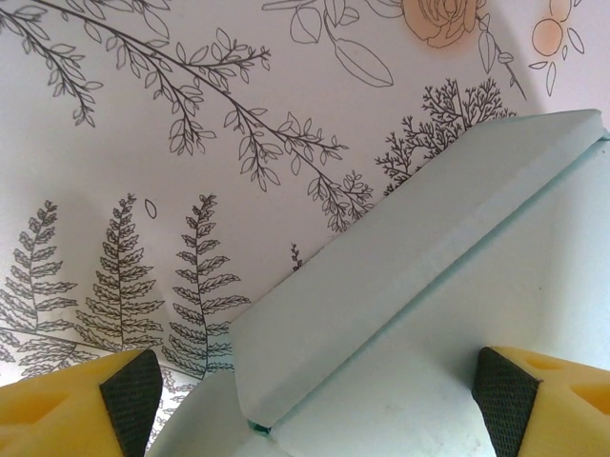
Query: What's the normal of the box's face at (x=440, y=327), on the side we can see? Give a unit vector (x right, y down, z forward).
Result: [0.30, 0.23, -0.93]
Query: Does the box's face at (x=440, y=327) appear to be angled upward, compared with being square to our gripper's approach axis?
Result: yes
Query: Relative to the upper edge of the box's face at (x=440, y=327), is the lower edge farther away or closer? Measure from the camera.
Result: farther away
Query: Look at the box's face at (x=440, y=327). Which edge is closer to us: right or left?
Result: left
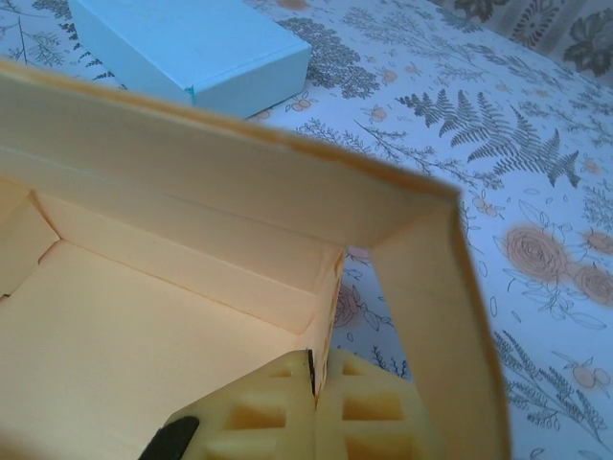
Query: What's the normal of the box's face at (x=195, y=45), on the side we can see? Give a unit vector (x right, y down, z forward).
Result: [0.13, -0.56, -0.82]
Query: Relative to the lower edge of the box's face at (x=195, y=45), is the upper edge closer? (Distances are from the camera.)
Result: no
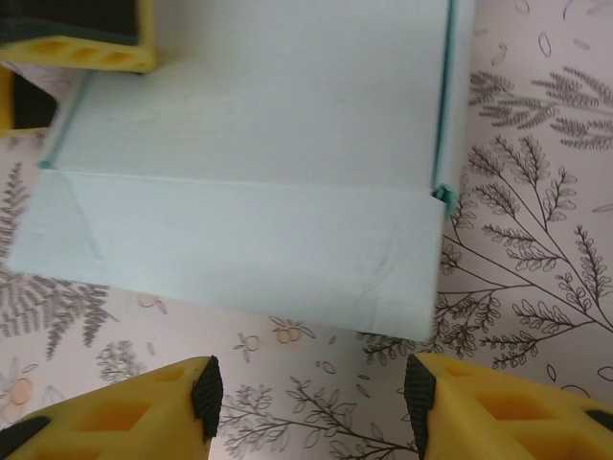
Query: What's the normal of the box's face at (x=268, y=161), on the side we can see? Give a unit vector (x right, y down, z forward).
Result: [-0.22, -0.29, -0.93]
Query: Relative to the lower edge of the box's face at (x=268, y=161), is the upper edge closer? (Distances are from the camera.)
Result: no
